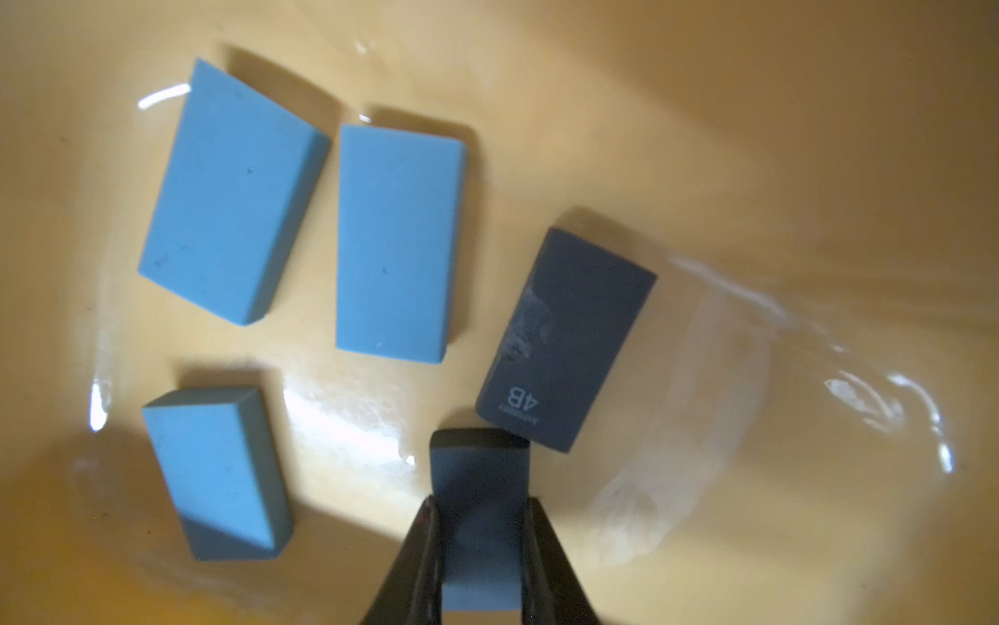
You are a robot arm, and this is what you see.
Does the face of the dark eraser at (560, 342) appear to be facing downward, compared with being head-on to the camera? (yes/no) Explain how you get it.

Normal (right, down, forward): (-0.02, 0.21, -0.98)
Result: Yes

